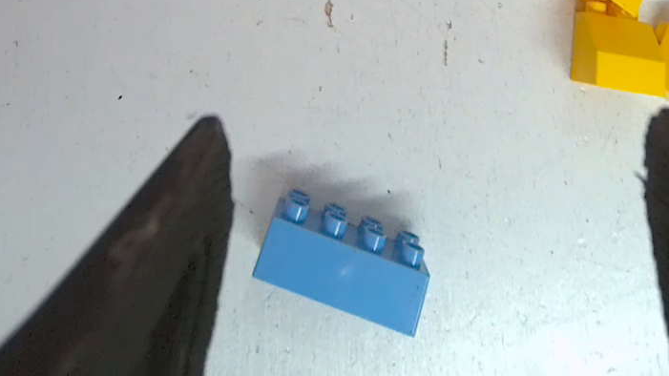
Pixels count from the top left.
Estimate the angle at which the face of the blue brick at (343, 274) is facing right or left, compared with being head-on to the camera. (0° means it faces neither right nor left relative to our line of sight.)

0°

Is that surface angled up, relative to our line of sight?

No

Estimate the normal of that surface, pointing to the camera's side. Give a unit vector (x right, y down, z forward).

[-0.02, 0.23, -0.97]

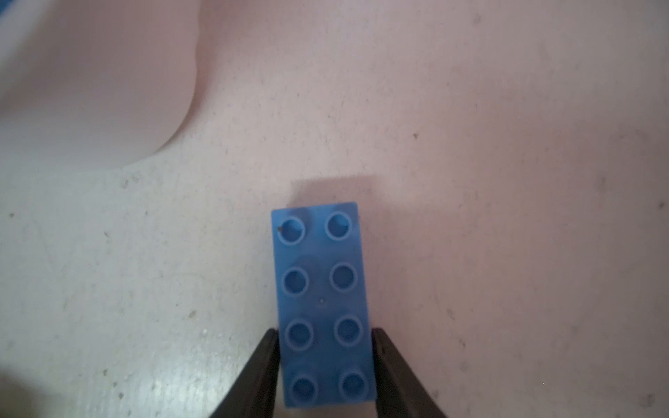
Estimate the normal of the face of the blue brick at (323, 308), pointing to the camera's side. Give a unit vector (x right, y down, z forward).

[0.03, -0.12, -0.99]

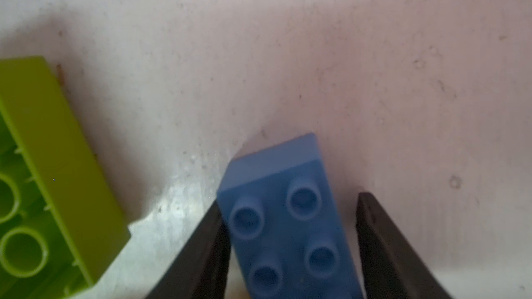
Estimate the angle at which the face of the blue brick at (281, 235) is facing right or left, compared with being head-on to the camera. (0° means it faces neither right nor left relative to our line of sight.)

3° left

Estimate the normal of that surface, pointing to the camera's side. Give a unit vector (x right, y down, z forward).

[-0.09, 0.37, -0.92]

